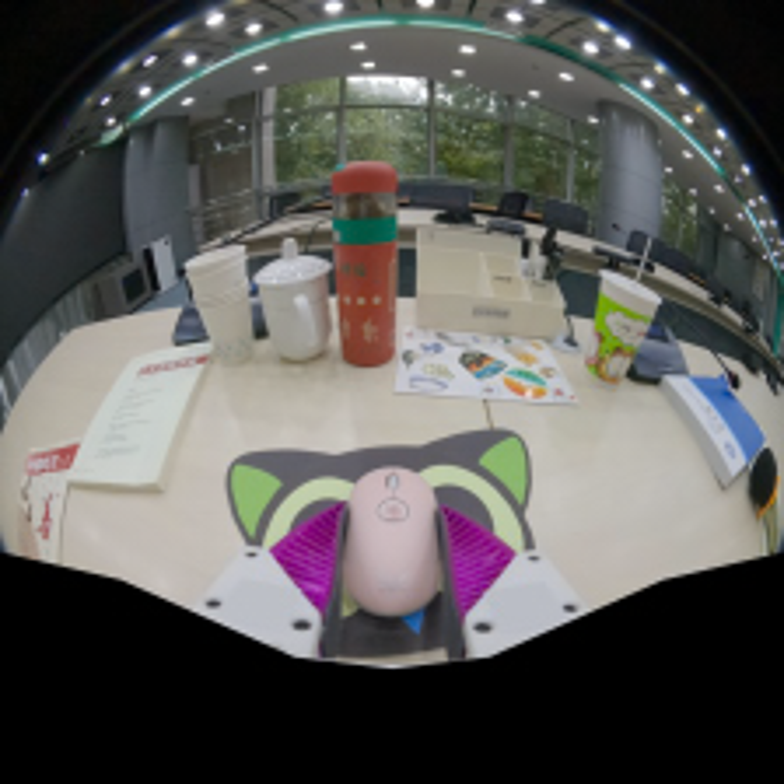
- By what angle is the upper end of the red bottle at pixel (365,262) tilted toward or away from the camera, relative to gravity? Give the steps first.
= Ends: upper (365,162); lower (368,365)
Axis, lower to upper (right, down, forward): [0.01, -0.81, -0.59]
Up: [0.01, -0.78, -0.63]
Result: Away from the camera by 3 degrees
